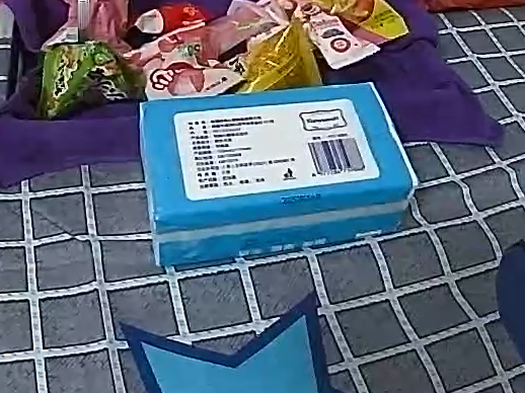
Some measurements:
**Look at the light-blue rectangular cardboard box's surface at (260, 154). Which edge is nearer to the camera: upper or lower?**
Lower.

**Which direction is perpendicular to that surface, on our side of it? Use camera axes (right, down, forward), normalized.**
(0.11, -0.54, -0.83)

